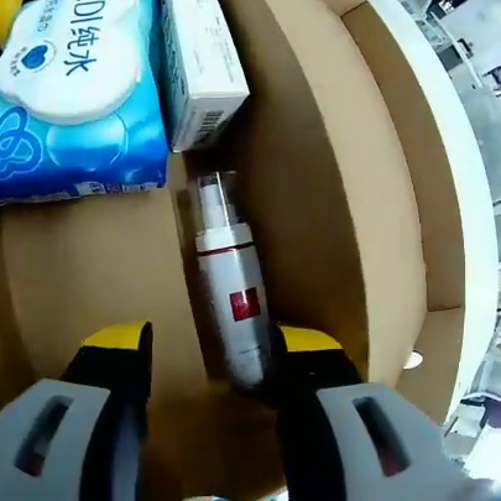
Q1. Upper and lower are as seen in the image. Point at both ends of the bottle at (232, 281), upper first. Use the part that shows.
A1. (209, 174) and (254, 388)

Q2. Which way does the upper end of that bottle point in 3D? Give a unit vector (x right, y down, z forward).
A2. (-0.22, -0.98, -0.01)

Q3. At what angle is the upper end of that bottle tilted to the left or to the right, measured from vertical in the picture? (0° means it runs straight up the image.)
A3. Left by 12°.

